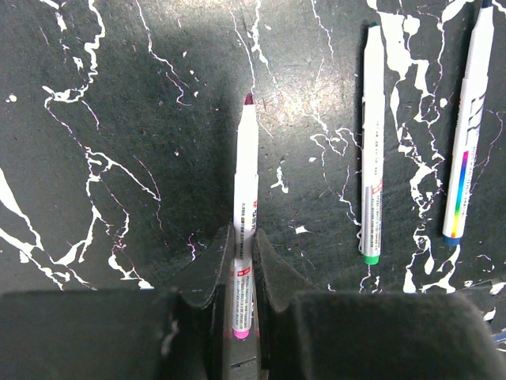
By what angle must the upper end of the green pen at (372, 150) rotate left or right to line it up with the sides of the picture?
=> turn it left by 1 deg
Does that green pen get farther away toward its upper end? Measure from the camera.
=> no
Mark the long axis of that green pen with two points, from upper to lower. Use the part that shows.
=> (374, 25) and (370, 264)
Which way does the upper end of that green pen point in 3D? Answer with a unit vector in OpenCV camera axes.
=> x=-0.15, y=-0.89, z=-0.43
